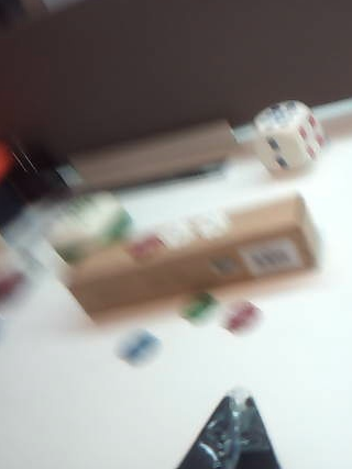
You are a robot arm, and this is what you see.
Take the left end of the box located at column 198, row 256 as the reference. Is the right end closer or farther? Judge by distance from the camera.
Closer.
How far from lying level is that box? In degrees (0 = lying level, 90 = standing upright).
0°.
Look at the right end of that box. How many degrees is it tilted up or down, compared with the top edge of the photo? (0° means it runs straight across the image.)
Up by 15°.
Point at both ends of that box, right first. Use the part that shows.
column 314, row 226 and column 70, row 290
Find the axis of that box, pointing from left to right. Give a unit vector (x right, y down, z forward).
x=0.87, y=-0.24, z=-0.44
